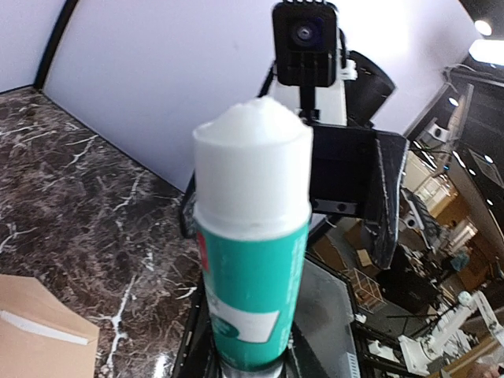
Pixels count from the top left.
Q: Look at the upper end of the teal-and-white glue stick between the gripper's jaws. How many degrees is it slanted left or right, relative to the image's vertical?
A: left by 1°
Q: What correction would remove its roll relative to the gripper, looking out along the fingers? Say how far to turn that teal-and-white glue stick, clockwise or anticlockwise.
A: turn it clockwise by 1°
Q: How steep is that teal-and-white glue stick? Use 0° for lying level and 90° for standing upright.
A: 52°
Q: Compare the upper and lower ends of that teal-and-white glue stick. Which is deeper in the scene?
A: lower
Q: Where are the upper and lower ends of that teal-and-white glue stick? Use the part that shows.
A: <248, 97> and <255, 374>
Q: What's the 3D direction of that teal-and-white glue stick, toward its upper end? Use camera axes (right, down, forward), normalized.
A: x=-0.02, y=-0.92, z=-0.38
